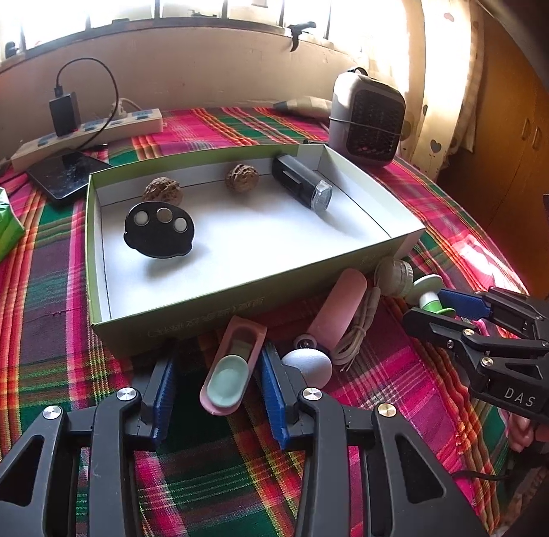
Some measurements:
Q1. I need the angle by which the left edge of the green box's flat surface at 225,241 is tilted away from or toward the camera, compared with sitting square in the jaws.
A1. toward by 2 degrees

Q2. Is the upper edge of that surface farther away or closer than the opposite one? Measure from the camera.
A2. farther away

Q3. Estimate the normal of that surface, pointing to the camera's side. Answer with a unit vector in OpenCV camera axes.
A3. (0.21, -0.65, -0.73)

